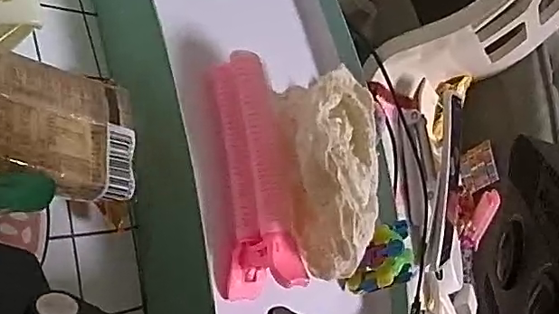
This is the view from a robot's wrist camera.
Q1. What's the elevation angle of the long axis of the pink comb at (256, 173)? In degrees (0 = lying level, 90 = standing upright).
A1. 1 deg

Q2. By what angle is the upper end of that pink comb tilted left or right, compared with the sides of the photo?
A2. left by 7 deg

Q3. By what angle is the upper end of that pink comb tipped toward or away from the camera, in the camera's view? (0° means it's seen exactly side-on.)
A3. away by 17 deg

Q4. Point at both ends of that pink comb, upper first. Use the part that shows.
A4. (234, 51) and (266, 296)

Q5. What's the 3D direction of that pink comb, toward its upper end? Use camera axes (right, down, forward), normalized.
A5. x=-0.19, y=-0.93, z=0.30

